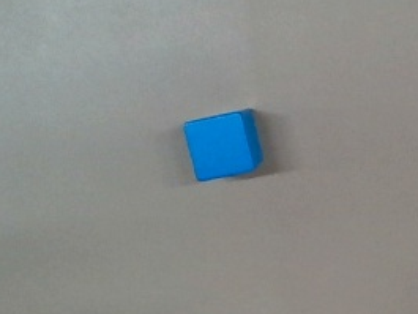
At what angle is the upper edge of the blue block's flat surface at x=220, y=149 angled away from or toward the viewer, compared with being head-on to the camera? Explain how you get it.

Normal (right, down, forward): [-0.23, 0.14, -0.96]
Result: toward by 8°

